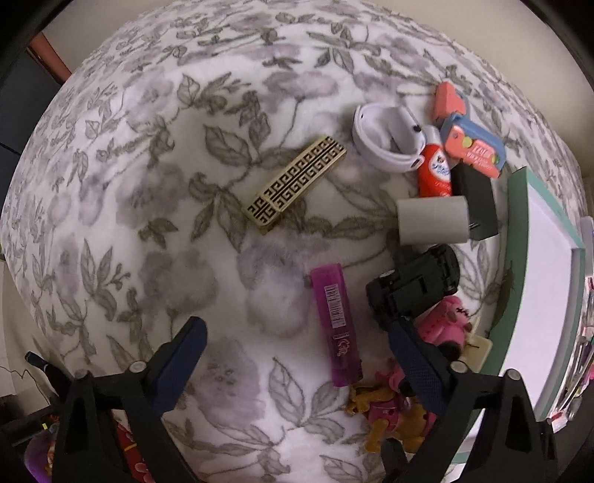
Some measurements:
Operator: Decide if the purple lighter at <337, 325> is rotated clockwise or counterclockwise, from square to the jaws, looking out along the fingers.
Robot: CCW
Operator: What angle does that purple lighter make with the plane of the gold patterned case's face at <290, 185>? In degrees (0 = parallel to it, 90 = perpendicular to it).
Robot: 1°
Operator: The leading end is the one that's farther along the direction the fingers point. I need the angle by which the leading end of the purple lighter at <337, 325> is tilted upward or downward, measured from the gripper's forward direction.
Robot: 68° up
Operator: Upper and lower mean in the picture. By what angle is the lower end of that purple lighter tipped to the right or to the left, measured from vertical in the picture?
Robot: 12° right
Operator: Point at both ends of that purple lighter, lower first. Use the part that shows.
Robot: <350, 385> and <323, 265>
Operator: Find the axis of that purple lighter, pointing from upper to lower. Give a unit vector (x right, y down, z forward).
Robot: (0.23, 0.96, -0.16)
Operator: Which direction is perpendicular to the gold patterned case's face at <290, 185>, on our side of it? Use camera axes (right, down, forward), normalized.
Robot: (0.04, -0.15, -0.99)
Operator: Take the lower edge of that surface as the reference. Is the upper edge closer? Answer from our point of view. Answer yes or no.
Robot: no
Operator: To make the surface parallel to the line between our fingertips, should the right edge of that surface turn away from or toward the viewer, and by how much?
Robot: turn it 1° toward the viewer
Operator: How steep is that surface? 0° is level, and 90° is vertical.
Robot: 2°
